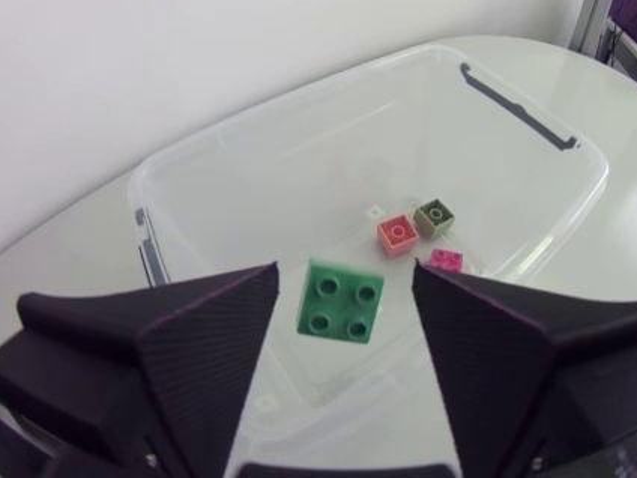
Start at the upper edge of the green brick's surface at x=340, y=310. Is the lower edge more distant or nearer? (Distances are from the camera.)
more distant

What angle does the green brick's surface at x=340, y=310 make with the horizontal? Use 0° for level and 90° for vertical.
39°

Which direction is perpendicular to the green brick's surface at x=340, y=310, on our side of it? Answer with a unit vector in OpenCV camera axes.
(-0.08, 0.13, -0.99)

